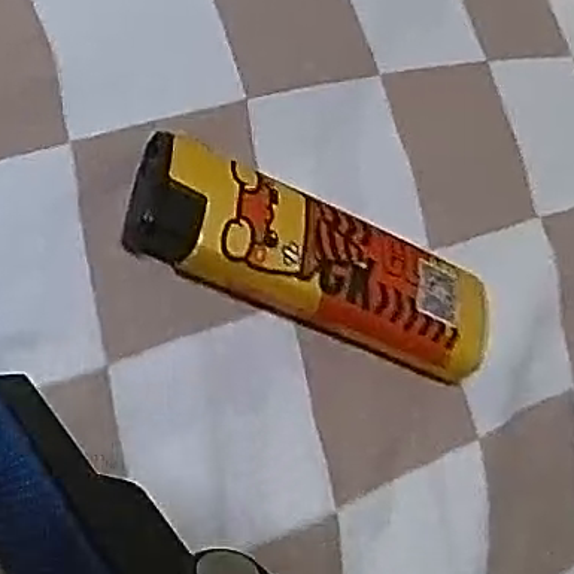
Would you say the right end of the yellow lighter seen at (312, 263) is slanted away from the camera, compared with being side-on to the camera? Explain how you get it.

Ends: right (486, 348); left (132, 182)
Axis, left to right (right, down, forward): [0.83, 0.35, 0.44]
Result: Yes

